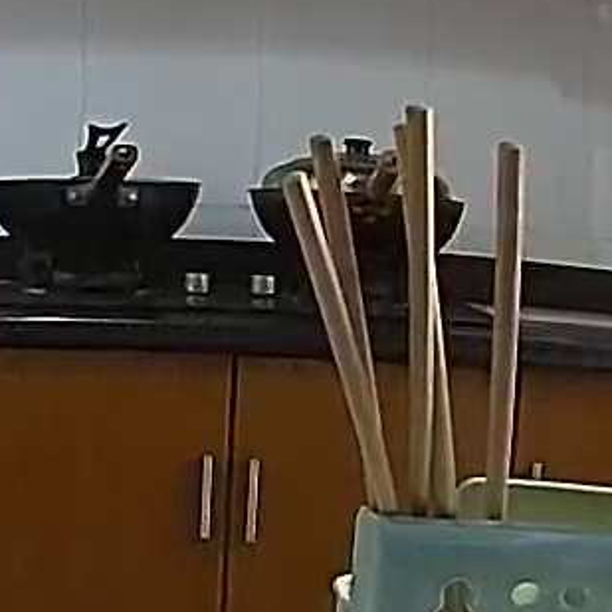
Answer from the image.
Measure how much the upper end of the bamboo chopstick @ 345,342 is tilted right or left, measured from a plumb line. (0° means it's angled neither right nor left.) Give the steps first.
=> Ends: upper 296,173; lower 391,513
Axis, lower to upper (right, down, forward): [-0.25, -0.86, -0.45]
Up: [0.06, -1.00, -0.05]
Result: Left by 18°
